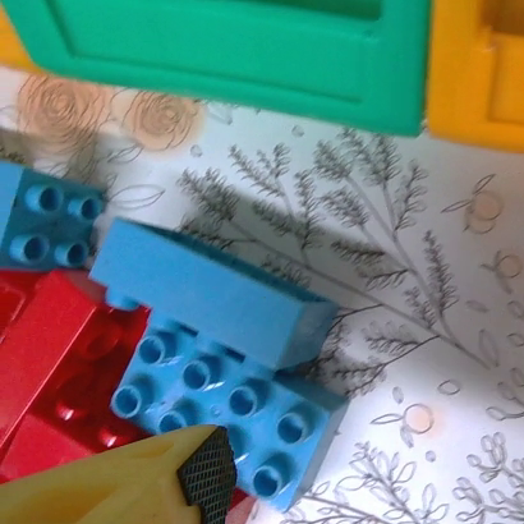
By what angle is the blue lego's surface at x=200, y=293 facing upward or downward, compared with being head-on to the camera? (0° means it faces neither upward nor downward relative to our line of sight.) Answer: 2 degrees upward.
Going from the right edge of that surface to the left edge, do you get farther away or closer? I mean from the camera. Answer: Farther away.
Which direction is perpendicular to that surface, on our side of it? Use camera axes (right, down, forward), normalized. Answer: x=-0.42, y=-0.08, z=-0.90
